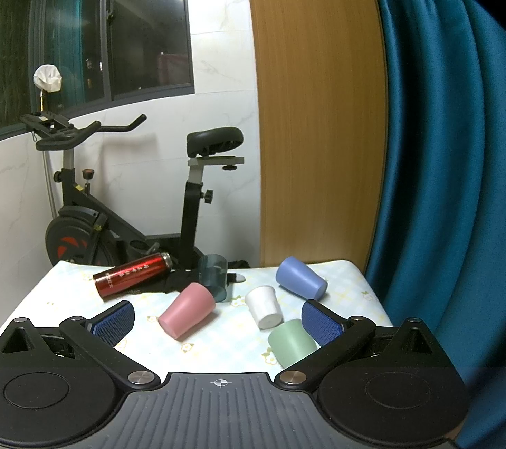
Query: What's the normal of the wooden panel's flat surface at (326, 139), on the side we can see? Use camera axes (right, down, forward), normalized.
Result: (0.03, 0.46, -0.89)
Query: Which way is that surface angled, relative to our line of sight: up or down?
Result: down
